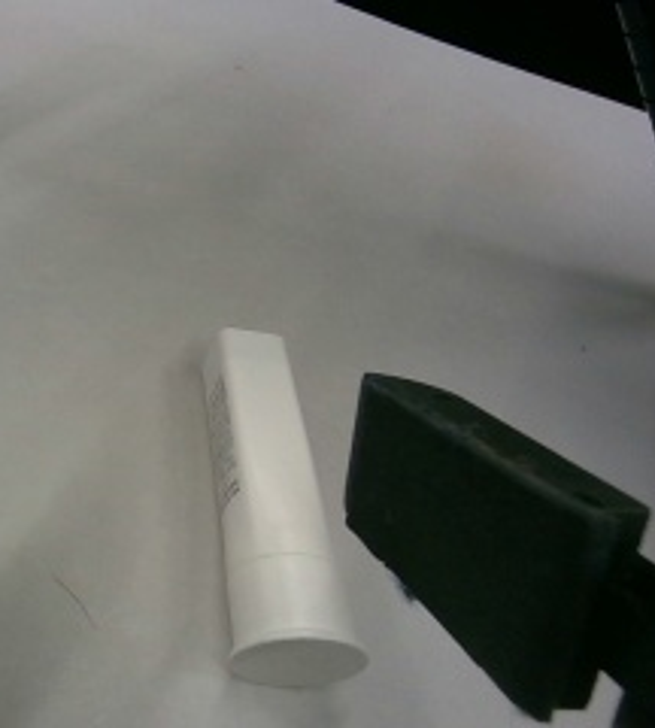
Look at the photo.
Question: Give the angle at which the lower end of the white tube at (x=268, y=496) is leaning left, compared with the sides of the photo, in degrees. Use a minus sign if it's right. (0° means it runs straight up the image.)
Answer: -9

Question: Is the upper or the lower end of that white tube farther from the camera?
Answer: Upper.

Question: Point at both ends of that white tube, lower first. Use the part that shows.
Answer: (x=298, y=687) and (x=240, y=326)

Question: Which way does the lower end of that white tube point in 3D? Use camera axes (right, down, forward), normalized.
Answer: (0.19, 0.70, -0.69)

